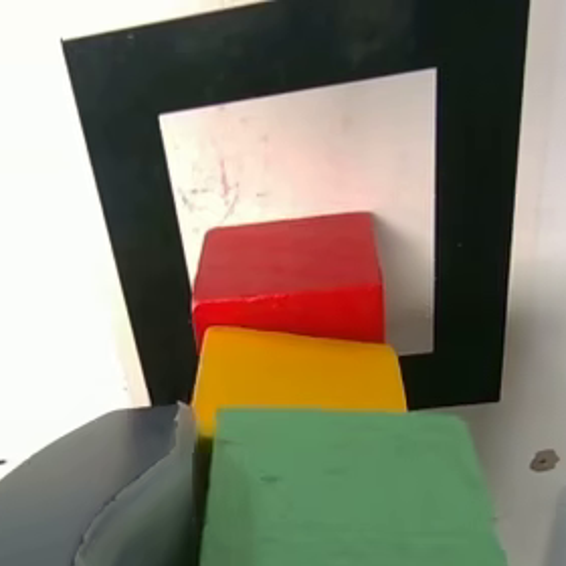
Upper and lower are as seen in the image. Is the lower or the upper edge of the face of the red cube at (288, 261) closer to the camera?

The lower edge

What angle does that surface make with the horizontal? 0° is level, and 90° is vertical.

88 degrees

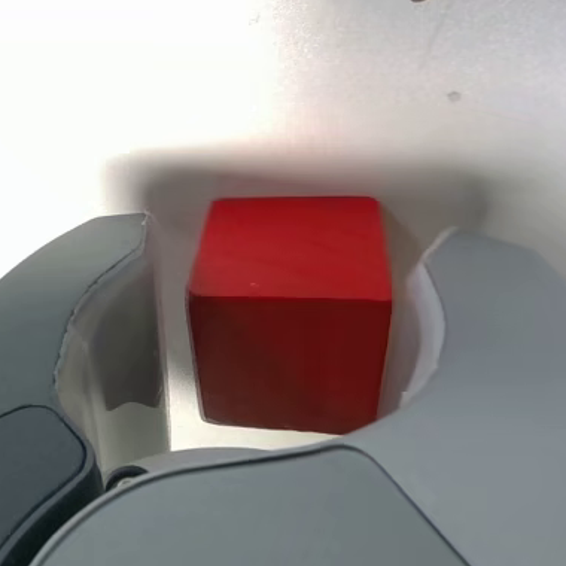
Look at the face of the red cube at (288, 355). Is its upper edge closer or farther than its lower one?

Closer

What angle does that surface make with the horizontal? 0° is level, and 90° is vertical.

5 degrees

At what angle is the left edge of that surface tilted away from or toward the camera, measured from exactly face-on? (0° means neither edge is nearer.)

Away from the camera by 5 degrees

